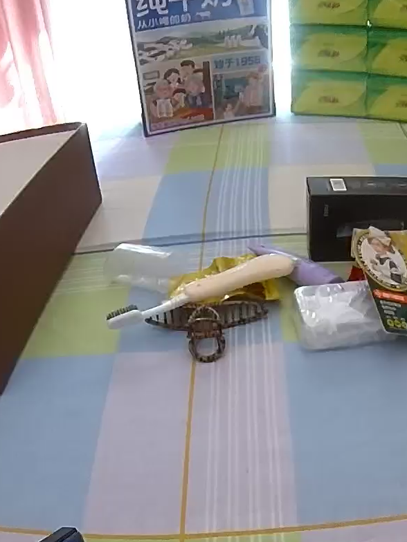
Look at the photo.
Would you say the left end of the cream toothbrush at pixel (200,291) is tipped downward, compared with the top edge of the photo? yes
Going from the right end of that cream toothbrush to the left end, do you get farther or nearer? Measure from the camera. nearer
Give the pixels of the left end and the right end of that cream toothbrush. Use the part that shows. (108,328) and (292,257)
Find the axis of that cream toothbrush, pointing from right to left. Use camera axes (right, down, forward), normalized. (-0.91, 0.33, -0.26)
